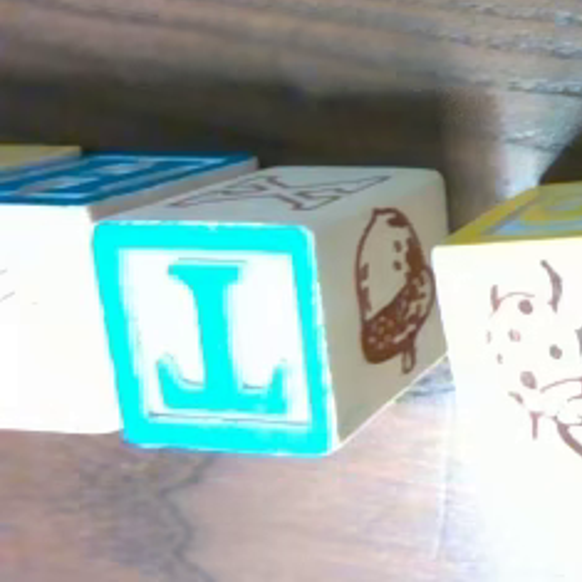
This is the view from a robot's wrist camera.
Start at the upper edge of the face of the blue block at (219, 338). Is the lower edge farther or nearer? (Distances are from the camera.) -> Farther.
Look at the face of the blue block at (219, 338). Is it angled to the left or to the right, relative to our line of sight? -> To the left.
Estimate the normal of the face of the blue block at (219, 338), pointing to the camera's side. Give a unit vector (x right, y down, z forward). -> [-0.59, 0.31, -0.74]
